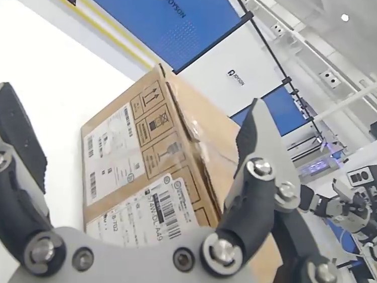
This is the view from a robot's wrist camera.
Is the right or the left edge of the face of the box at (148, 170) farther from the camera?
left
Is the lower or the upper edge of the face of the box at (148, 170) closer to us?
lower
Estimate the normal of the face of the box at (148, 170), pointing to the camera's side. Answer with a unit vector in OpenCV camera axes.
[-0.47, -0.32, -0.82]
